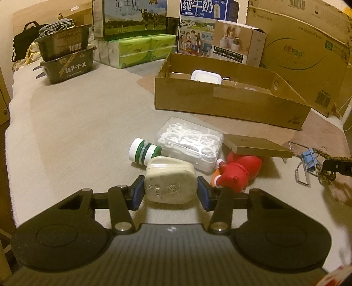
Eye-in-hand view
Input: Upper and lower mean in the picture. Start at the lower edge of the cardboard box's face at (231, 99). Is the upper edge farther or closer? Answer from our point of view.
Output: Closer
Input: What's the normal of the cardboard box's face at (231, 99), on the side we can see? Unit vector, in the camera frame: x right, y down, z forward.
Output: [-0.08, 0.70, -0.70]
